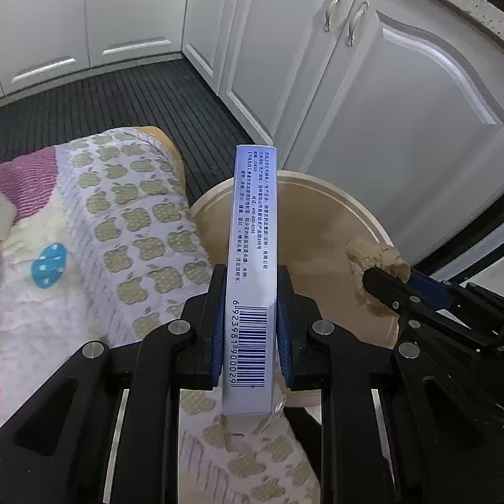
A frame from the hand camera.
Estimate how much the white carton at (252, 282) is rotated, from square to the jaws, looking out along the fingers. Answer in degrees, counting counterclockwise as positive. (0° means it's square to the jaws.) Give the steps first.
Ends: upper (257, 145); lower (246, 417)
Axis, lower to upper (right, down, forward): [0.04, -0.97, 0.26]
Fingers: [-0.02, -0.41, 0.91]
Result: -3
